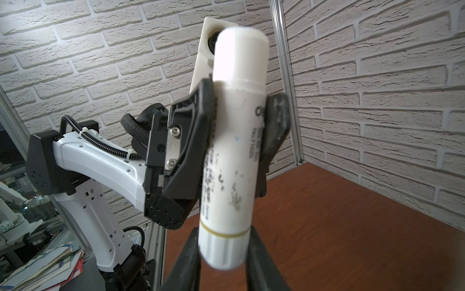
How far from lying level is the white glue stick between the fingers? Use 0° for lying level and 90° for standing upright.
68 degrees.
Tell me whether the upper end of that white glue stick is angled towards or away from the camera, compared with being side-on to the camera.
Towards.
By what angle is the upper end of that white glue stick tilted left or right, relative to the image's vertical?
Right by 5 degrees.
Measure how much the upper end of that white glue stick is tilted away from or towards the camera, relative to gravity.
Away by 9 degrees.
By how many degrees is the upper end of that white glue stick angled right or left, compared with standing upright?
Right by 21 degrees.
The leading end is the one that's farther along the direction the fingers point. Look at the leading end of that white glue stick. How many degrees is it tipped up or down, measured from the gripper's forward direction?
Up by 71 degrees.
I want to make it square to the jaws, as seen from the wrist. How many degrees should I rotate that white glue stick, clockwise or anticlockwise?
Turn it anticlockwise by 5 degrees.
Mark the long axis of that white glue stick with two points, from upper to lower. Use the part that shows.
[244, 27] and [223, 270]
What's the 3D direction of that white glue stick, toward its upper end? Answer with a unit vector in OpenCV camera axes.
(0.09, -0.99, -0.15)
